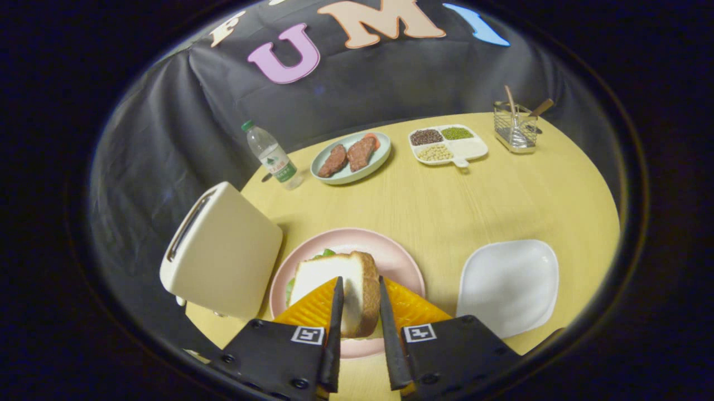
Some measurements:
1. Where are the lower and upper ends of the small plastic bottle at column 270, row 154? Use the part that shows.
column 297, row 186 and column 246, row 122
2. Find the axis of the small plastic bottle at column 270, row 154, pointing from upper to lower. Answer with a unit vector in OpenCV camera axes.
(0.44, 0.73, 0.53)
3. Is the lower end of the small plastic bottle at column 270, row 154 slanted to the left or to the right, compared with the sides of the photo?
Right.
